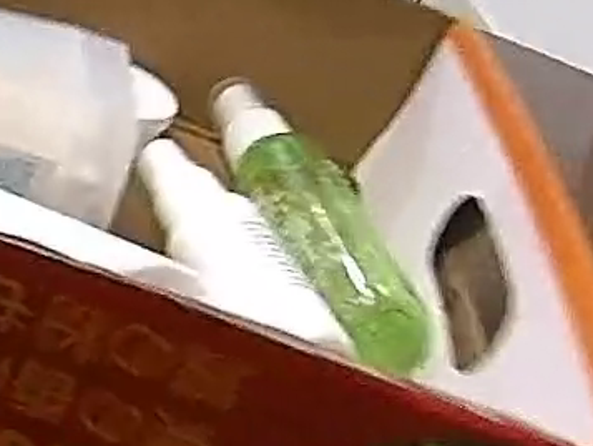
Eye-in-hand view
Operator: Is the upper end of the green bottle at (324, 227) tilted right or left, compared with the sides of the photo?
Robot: left
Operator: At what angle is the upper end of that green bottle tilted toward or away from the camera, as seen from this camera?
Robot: away by 48 degrees
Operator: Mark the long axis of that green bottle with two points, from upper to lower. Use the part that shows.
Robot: (218, 90) and (422, 368)
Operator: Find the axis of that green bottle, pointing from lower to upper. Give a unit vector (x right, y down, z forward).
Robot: (-0.41, -0.53, 0.74)
